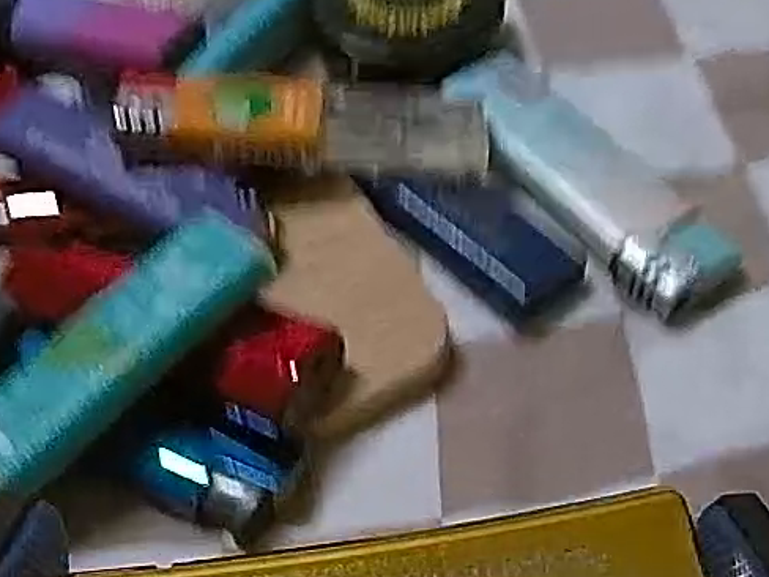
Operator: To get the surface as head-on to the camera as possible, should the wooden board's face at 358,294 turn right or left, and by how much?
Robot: turn it 5 degrees right
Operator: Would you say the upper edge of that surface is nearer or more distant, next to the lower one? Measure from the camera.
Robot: more distant
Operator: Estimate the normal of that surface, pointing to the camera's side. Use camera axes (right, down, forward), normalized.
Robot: (-0.05, -0.58, -0.81)
